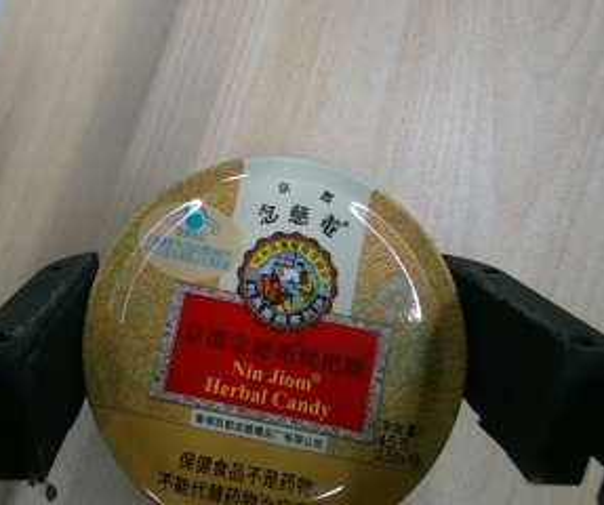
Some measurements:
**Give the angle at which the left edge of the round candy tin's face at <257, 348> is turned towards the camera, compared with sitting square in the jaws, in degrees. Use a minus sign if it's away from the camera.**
0

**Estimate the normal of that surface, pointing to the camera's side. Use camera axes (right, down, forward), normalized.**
x=0.16, y=-0.12, z=-0.98

